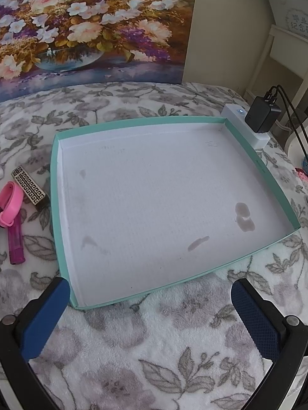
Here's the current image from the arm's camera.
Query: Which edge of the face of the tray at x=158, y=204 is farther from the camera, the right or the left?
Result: right
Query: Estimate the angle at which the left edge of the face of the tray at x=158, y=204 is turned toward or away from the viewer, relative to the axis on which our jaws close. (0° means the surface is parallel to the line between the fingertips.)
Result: toward by 6°
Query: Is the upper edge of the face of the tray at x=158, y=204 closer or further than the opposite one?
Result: further
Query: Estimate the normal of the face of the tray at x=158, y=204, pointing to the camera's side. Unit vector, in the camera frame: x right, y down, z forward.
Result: x=0.13, y=-0.51, z=-0.85
